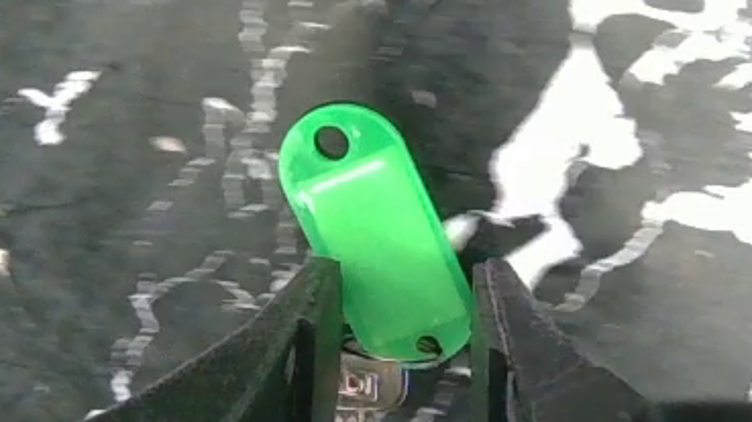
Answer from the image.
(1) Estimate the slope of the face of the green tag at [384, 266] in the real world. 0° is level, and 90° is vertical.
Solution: 6 degrees
